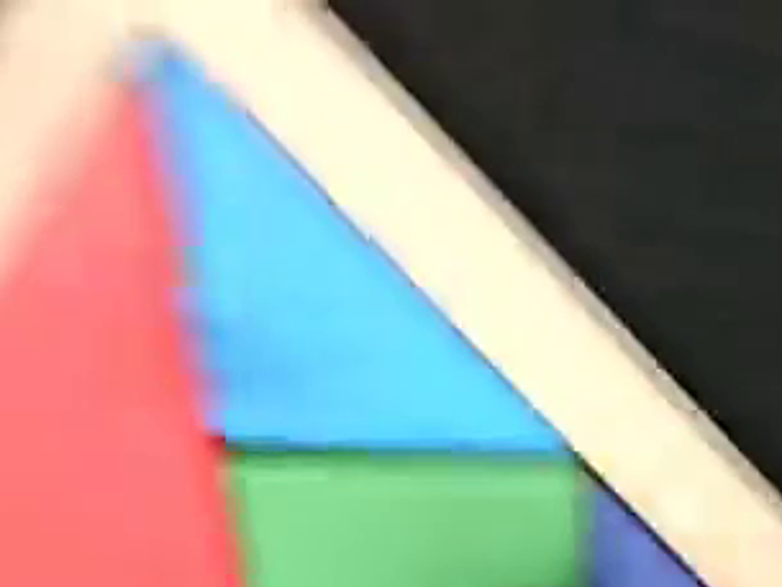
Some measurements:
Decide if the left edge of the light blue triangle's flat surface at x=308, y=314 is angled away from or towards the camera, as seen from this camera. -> away from the camera
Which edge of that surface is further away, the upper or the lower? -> the lower edge
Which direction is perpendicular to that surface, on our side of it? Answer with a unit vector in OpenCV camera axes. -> [-0.13, 0.25, -0.96]
